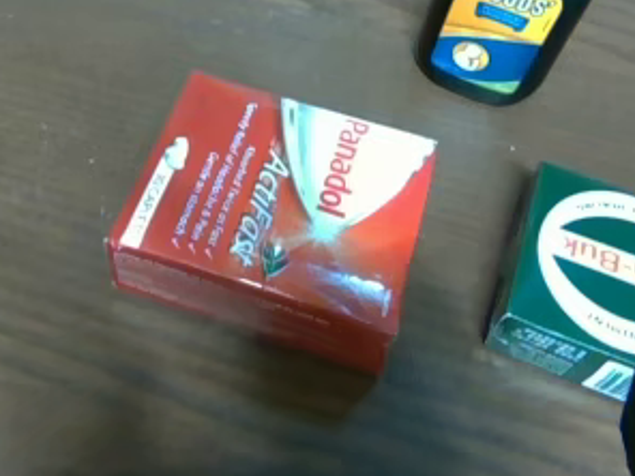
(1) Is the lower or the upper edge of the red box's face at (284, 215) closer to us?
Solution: Lower.
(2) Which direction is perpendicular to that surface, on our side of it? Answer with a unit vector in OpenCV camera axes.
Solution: x=0.14, y=-0.45, z=-0.88
